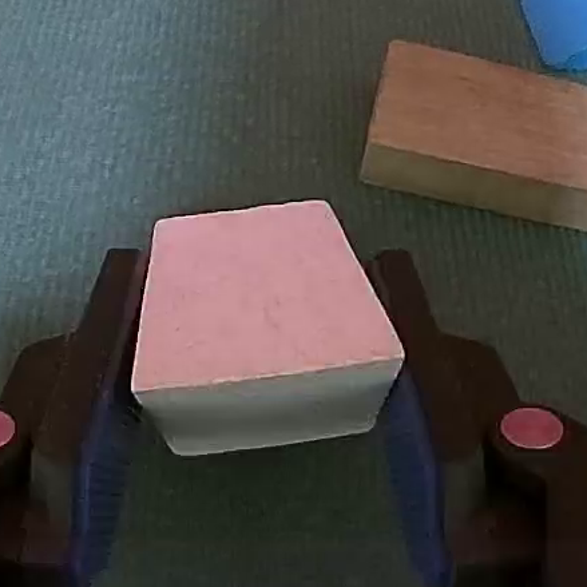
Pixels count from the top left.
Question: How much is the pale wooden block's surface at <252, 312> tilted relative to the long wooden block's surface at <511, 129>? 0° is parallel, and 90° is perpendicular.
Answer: 32 degrees

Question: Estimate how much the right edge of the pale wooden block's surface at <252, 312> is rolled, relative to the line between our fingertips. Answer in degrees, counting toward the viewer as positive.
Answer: 4

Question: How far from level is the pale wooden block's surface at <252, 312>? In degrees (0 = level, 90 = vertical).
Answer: 31 degrees

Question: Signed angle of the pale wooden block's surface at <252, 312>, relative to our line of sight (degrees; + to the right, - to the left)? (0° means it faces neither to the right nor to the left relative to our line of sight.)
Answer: -6

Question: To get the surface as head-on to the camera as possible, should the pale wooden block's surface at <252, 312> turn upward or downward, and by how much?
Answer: turn it downward by 55 degrees

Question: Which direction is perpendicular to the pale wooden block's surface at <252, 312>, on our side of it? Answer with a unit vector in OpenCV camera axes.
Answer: [-0.04, -0.83, -0.56]

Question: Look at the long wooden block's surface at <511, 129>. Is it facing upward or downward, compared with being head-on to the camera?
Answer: upward

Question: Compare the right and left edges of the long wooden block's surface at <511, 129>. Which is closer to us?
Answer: the left edge

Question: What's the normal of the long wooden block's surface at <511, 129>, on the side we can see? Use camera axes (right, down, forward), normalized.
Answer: [0.10, -0.43, -0.90]

